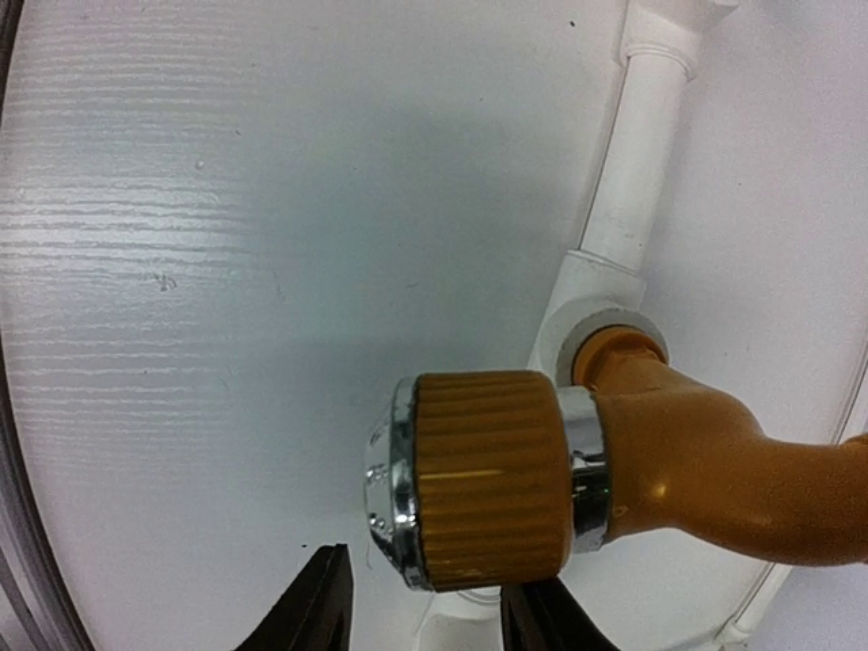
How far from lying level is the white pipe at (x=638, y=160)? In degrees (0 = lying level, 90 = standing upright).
0°.
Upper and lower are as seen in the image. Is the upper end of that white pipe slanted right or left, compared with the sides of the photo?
Right.
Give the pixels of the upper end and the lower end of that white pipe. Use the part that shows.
(x=663, y=54) and (x=607, y=263)
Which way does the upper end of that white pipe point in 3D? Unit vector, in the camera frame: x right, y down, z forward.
[0.30, -0.94, -0.16]
